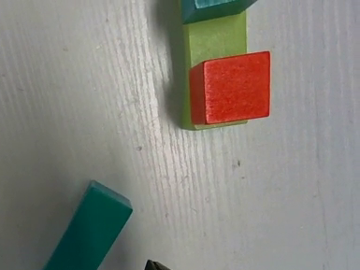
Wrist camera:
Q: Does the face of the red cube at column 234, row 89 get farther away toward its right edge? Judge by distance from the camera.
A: yes
